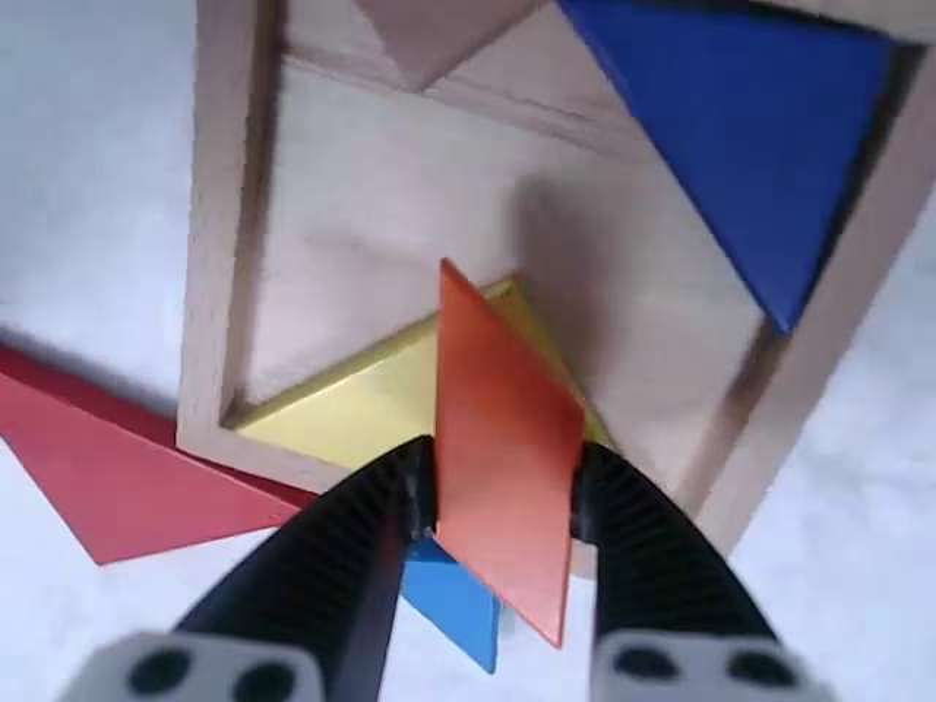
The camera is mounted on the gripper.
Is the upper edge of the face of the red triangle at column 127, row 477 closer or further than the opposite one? Closer
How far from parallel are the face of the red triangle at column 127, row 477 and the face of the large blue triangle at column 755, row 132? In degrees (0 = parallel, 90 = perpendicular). 3 degrees
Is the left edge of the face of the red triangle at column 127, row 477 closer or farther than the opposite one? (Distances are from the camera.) Farther
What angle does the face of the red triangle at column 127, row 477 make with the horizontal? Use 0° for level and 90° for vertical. 0 degrees
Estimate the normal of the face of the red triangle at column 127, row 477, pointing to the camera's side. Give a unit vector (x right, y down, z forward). x=-0.12, y=0.48, z=-0.87
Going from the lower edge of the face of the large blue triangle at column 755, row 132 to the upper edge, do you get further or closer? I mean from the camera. Closer
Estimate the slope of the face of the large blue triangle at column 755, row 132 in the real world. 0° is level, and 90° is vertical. 3 degrees
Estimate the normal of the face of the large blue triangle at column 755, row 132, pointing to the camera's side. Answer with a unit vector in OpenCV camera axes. x=-0.09, y=0.44, z=-0.90
